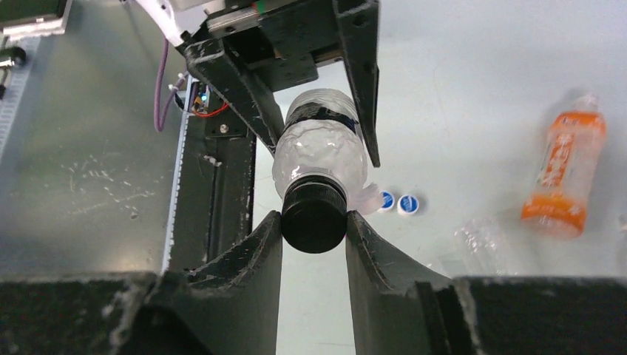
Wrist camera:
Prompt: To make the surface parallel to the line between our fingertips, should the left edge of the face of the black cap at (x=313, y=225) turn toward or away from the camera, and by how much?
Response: turn it 4 deg away from the camera

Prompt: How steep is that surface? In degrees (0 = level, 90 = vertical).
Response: 42 deg

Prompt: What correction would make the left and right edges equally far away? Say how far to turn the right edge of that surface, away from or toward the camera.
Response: turn it 4 deg toward the camera

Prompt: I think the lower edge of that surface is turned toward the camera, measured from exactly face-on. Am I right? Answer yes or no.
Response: no

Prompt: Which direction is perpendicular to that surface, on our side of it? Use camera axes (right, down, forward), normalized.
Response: x=0.05, y=0.37, z=-0.93

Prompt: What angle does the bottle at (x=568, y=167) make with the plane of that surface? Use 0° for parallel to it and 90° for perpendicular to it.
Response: 33 deg

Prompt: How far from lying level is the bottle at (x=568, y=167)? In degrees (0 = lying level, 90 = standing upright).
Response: 1 deg

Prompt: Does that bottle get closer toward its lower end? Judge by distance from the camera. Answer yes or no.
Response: yes

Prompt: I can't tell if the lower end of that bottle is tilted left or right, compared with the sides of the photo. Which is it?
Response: left

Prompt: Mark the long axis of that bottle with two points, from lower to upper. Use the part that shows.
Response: (x=549, y=235) and (x=588, y=94)

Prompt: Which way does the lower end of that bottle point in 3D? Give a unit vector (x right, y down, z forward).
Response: x=-0.45, y=0.85, z=-0.26

